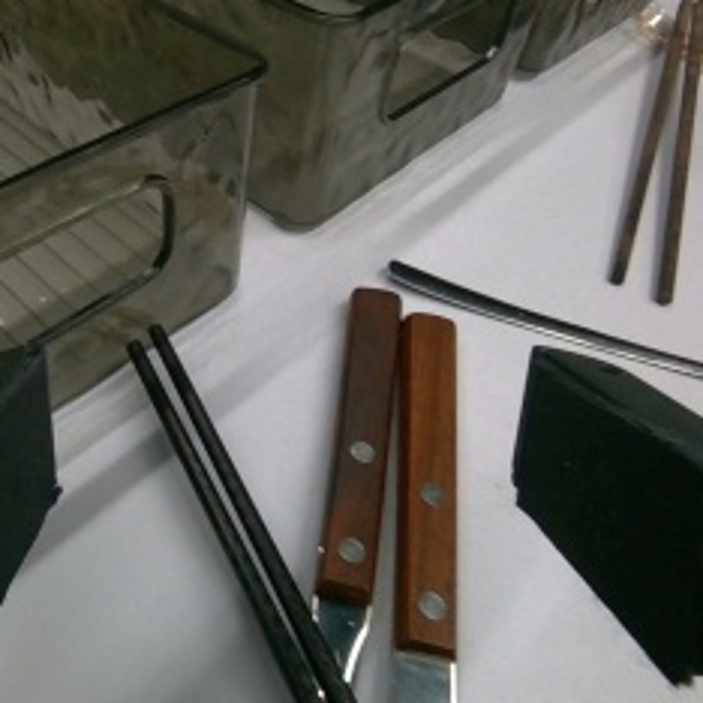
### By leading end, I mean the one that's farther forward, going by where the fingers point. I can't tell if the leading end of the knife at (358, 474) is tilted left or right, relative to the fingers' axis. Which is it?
right

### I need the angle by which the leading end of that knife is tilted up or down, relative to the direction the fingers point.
34° up

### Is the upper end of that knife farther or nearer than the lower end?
farther

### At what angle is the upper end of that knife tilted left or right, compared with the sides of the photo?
6° right

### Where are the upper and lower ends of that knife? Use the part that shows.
(375, 289) and (338, 678)

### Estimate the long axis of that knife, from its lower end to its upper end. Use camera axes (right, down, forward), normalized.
[0.09, -0.78, 0.62]

